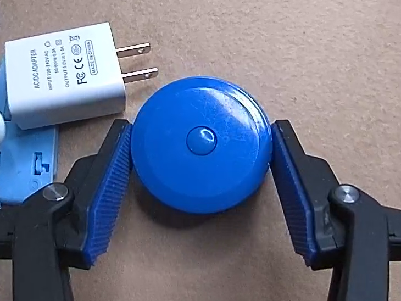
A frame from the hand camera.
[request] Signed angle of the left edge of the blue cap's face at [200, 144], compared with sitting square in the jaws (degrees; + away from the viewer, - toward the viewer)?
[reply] 3
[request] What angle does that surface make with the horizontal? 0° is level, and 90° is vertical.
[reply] 7 deg
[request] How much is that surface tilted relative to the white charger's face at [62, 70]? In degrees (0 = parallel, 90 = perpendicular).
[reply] 15 deg
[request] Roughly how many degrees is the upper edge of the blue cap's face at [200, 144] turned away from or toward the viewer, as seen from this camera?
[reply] 7 deg away
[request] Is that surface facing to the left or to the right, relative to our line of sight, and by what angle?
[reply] 2 deg left
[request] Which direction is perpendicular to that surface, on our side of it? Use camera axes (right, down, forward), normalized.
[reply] [-0.04, -0.11, -0.99]
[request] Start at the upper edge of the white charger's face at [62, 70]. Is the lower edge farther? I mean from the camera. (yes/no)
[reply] no
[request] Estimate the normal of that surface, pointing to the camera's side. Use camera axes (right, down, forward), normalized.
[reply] [0.17, -0.25, -0.95]
